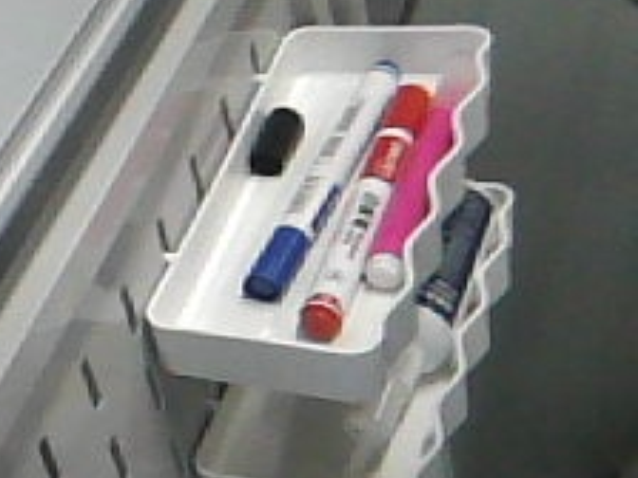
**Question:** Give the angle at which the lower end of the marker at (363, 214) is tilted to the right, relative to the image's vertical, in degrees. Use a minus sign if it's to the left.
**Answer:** -21

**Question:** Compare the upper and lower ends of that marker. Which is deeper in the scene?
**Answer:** the upper end

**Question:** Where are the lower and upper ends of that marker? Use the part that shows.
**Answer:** (314, 340) and (415, 84)

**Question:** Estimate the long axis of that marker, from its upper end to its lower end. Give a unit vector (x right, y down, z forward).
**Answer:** [-0.25, 0.68, -0.69]

